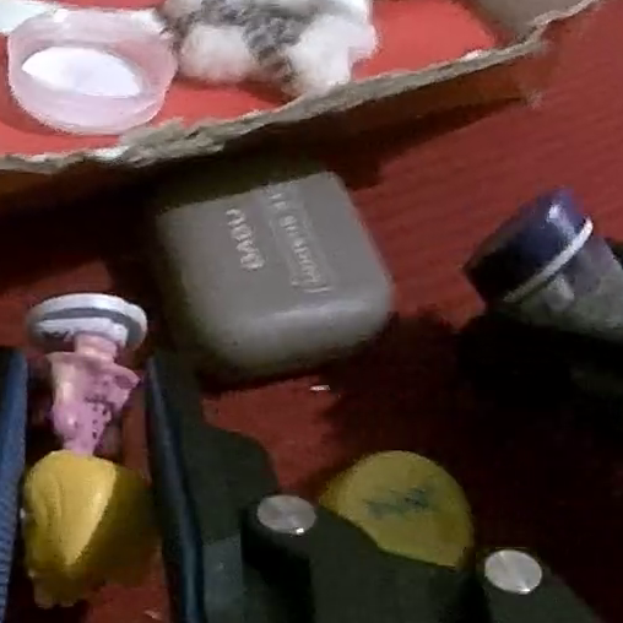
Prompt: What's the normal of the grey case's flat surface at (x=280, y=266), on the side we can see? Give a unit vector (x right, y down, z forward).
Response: x=0.38, y=-0.51, z=-0.77

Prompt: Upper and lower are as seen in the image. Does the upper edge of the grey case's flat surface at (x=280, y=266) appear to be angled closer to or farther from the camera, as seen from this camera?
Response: Farther.

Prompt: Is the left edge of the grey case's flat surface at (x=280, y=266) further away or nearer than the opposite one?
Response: Nearer.

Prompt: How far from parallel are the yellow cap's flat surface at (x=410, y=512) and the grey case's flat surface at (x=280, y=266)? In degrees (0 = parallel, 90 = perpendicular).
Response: 2 deg.

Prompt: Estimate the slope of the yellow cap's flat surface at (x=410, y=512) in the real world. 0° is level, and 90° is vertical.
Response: 3 deg.

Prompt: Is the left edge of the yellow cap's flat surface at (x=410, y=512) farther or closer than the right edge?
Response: Closer.

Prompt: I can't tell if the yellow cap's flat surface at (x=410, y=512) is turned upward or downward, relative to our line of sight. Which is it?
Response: Up.

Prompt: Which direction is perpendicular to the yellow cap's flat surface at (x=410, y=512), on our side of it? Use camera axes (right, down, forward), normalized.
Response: x=0.41, y=-0.52, z=-0.75

